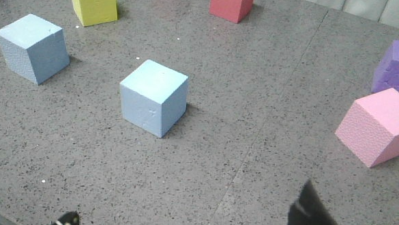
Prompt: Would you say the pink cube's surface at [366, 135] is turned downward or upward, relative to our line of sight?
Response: downward

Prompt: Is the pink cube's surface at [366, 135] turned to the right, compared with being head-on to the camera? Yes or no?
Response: no

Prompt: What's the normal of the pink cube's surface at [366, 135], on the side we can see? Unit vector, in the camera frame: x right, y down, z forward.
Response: (-0.87, 0.27, -0.41)

